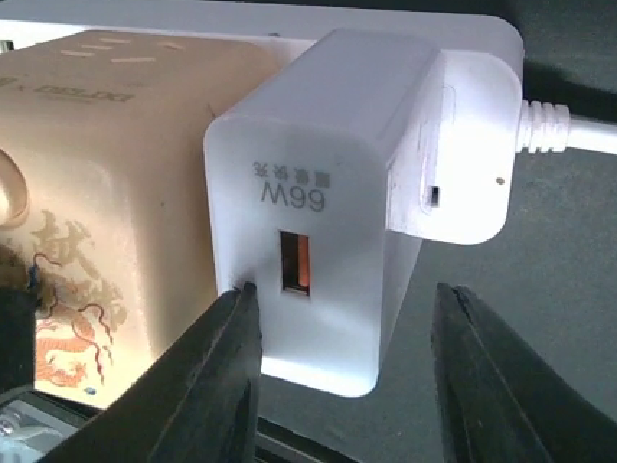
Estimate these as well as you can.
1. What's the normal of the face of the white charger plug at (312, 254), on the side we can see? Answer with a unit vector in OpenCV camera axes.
(-0.37, 0.49, -0.79)
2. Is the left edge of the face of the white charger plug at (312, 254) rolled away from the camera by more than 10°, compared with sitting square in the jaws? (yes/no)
yes
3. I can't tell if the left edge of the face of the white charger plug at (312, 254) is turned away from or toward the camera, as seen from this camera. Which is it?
away from the camera
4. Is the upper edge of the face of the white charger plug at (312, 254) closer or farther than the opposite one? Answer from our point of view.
closer
